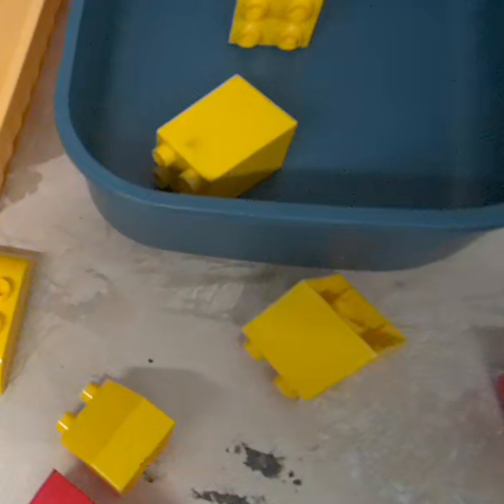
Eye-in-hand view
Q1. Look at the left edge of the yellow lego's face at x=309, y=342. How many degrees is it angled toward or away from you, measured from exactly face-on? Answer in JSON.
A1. {"direction": "away", "degrees": 20}

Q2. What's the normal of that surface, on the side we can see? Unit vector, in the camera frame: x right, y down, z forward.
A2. x=-0.39, y=0.06, z=-0.92

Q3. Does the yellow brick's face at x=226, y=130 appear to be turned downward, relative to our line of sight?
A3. No

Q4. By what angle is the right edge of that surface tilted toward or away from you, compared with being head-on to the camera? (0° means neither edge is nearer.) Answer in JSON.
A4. {"direction": "away", "degrees": 7}

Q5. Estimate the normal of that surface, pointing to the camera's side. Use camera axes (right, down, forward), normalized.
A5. x=0.16, y=-0.37, z=-0.92

